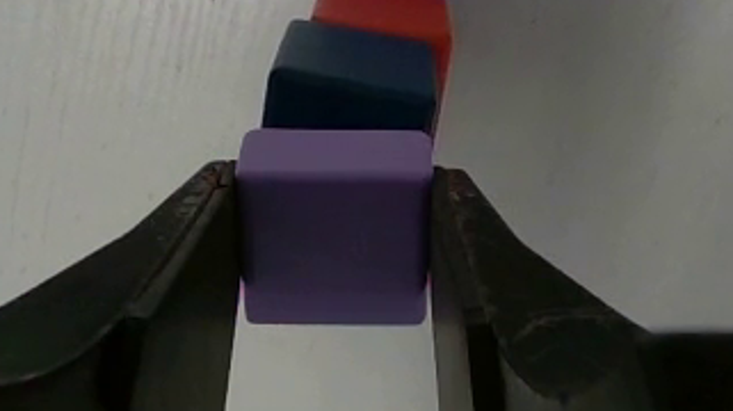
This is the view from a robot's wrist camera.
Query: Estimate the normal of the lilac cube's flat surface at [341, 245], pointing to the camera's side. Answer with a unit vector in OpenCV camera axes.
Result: [-0.01, 0.54, -0.84]
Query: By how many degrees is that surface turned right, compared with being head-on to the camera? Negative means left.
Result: -2
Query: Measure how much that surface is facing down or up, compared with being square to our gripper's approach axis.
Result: 26 deg up.
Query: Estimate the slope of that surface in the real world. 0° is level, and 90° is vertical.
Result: 3 deg.
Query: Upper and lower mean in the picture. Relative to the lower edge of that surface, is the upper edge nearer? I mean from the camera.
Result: Yes.
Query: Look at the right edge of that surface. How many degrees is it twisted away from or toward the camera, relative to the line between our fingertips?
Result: 0 deg.
